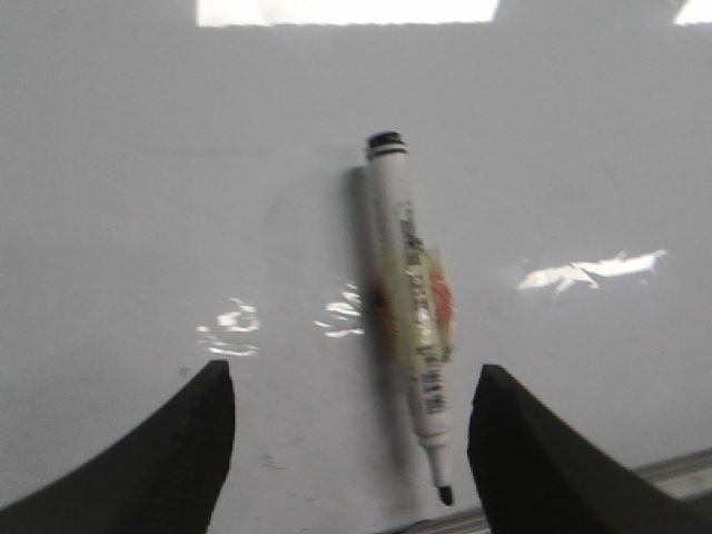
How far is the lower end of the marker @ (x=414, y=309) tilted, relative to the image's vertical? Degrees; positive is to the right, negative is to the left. 10
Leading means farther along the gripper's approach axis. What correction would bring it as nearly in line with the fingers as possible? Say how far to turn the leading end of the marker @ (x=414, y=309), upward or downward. Turn it 65 deg downward.
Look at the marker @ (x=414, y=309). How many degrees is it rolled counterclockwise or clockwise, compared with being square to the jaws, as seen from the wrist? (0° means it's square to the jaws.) 12 deg counterclockwise.
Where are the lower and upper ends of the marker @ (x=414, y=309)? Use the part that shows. (x=447, y=504) and (x=384, y=132)
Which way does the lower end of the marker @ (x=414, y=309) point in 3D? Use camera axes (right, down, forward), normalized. (0.16, 0.99, -0.04)
